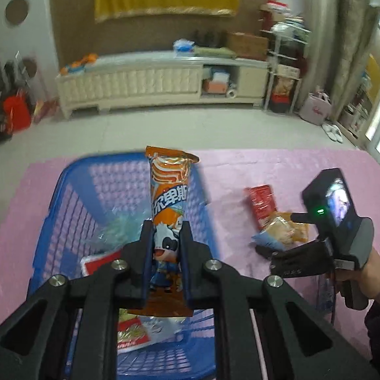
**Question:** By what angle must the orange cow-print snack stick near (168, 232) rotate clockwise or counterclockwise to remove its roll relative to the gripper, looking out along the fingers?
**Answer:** turn it 3° CCW

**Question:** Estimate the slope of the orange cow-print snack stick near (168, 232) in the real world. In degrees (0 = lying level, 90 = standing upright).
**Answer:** 26°

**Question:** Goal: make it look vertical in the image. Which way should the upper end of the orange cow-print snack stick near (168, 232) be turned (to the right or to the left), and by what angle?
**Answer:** turn it 2° left

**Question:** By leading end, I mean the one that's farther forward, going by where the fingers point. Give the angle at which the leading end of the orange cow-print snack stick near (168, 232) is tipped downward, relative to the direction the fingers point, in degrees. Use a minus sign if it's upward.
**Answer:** -55

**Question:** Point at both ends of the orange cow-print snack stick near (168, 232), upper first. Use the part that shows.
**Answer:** (170, 146) and (164, 317)

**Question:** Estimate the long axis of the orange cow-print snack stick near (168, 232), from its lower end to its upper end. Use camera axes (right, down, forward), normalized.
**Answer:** x=0.00, y=-0.96, z=0.27

